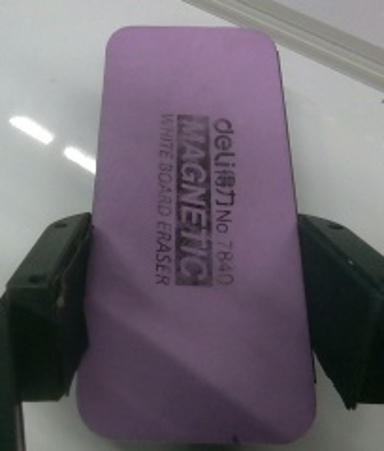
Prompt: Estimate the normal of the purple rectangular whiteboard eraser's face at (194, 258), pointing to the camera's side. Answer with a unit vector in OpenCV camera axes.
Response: [0.07, -0.30, -0.95]

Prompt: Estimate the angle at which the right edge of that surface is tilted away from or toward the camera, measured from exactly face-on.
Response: Away by 5 degrees.

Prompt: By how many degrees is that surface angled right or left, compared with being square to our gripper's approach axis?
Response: Left by 2 degrees.

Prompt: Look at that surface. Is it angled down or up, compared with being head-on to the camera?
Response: Up.

